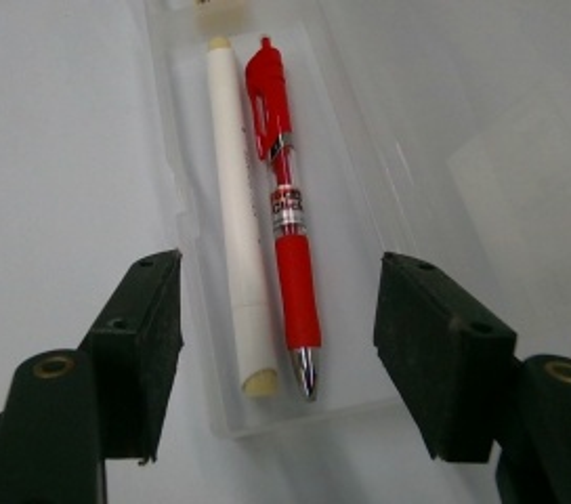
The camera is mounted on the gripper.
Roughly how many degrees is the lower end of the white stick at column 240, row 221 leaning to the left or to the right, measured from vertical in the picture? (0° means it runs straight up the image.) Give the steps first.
Ends: lower column 262, row 394; upper column 217, row 38
Result: 7 degrees right
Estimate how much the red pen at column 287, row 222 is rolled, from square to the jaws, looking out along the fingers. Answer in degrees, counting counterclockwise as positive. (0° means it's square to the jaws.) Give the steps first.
Ends: upper column 261, row 37; lower column 311, row 400
Axis, lower to upper (right, down, forward): x=-0.12, y=-0.92, z=0.36
Fingers: x=-0.11, y=-0.29, z=0.95
Result: 6
